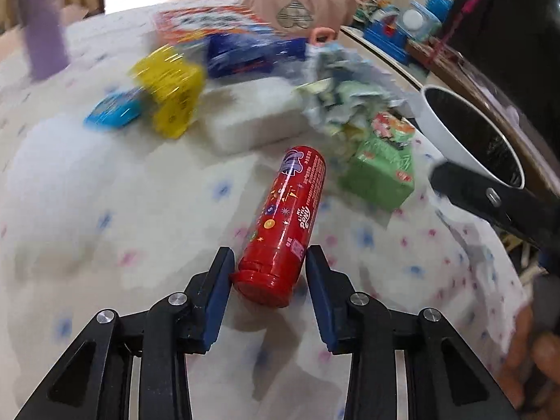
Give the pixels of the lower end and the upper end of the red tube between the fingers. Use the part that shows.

x=258, y=304 and x=311, y=147

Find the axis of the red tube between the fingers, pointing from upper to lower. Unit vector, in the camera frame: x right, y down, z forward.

x=-0.29, y=0.80, z=-0.53

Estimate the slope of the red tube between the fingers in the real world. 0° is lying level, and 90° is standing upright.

1°

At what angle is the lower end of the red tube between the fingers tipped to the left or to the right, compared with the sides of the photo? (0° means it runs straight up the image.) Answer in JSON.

{"direction": "left", "degrees": 19}

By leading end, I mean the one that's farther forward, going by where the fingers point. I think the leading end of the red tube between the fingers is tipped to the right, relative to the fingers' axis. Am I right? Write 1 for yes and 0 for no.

1

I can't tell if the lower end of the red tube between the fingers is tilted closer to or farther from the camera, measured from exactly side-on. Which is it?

closer

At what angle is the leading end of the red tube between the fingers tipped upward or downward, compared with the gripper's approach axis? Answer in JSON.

{"direction": "up", "degrees": 37}

